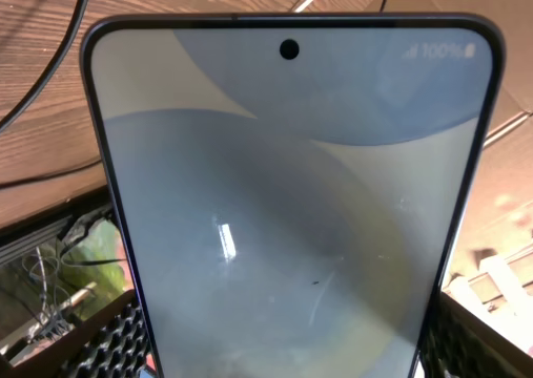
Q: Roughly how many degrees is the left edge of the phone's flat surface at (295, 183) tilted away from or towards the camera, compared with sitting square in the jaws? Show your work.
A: Normal (right, down, forward): (-0.05, 0.46, -0.89)
Line between the fingertips: (1.00, 0.01, -0.02)
Result: 2 deg away from the camera.
